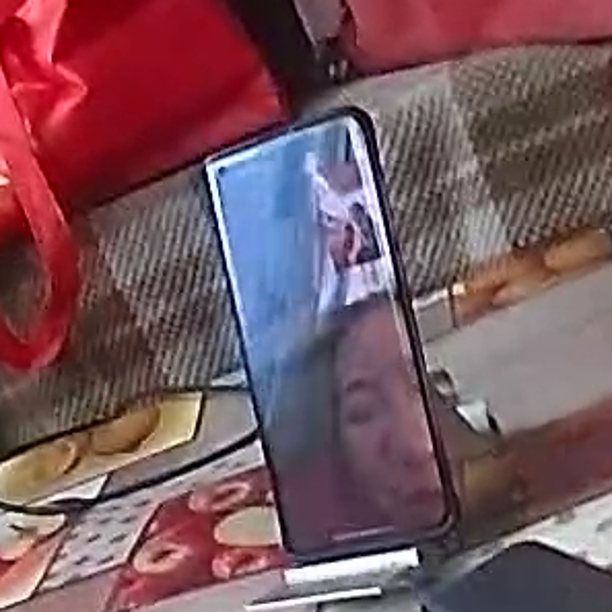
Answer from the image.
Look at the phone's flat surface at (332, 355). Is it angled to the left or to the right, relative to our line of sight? Left.
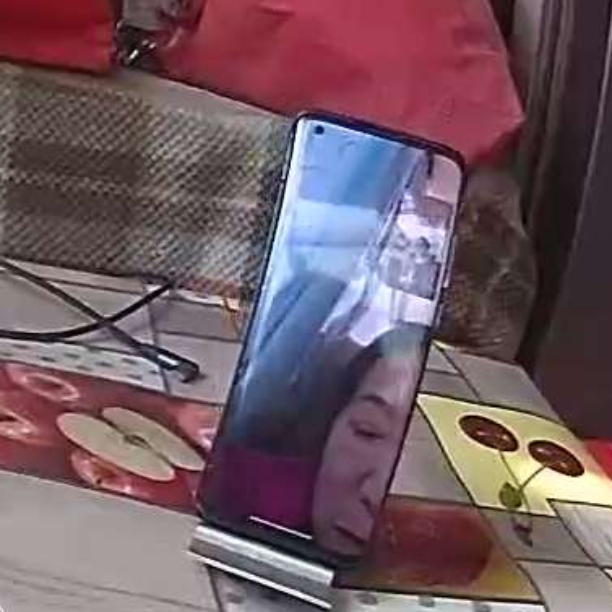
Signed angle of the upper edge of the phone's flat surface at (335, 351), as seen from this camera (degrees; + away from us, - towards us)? 5
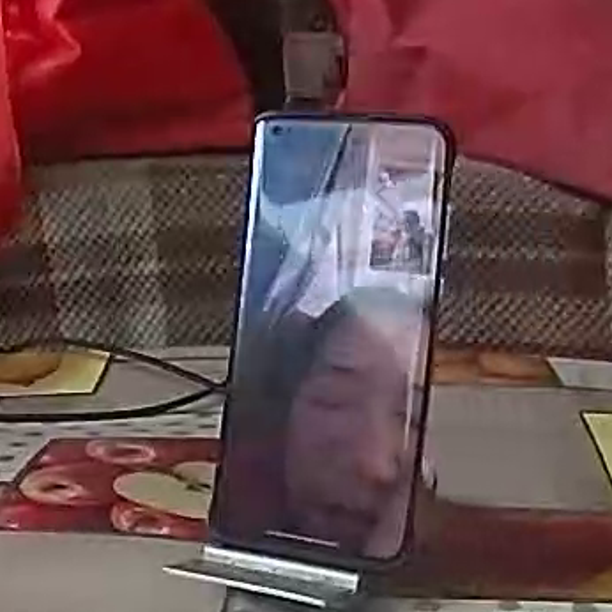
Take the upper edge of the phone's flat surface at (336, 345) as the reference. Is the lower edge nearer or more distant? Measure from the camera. Nearer.
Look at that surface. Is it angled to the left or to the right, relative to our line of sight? Left.
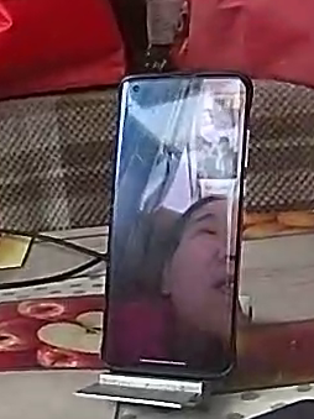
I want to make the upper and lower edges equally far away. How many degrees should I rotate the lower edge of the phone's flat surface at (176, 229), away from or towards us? Turn it 7° away from us.
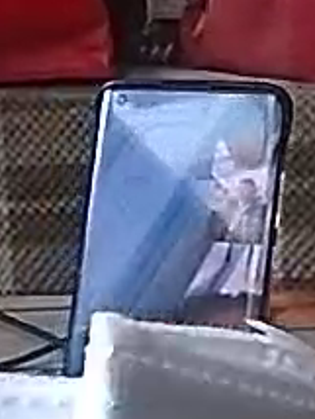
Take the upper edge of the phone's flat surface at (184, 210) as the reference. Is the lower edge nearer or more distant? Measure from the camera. Nearer.
